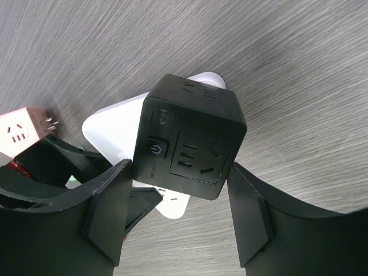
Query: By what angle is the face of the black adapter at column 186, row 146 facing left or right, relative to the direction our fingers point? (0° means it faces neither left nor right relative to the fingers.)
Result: 7° left
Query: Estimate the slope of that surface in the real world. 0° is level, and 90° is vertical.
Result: 24°
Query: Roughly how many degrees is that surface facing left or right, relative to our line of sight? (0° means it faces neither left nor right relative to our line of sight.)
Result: 7° left
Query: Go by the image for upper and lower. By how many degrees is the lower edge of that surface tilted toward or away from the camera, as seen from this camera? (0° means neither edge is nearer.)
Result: 29° away
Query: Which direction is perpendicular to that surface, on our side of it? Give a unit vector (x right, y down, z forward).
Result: x=-0.11, y=0.44, z=-0.89
